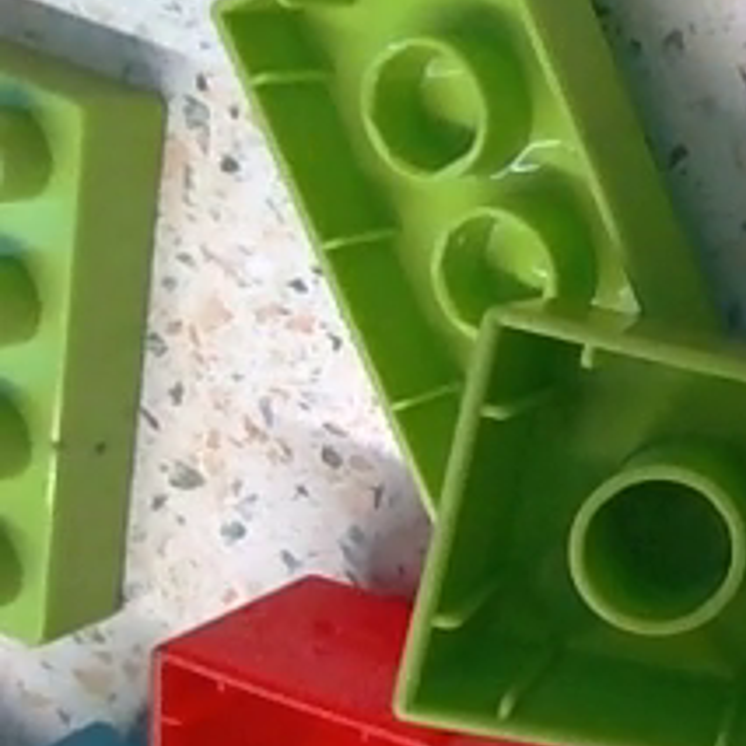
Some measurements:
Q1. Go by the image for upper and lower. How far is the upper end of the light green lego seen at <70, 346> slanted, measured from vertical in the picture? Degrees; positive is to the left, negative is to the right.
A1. -2

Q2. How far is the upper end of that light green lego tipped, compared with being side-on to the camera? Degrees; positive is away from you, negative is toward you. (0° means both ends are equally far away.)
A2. -22

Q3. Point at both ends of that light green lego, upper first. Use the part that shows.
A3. <79, 53> and <60, 640>

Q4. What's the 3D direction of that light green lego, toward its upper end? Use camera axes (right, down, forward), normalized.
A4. x=0.08, y=-0.92, z=-0.37

